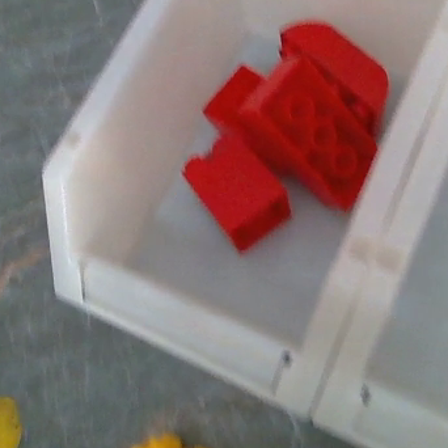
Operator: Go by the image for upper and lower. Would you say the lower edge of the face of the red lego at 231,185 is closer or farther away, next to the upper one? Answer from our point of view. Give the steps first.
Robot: Normal (right, down, forward): [-0.19, -0.32, -0.93]
Result: Closer
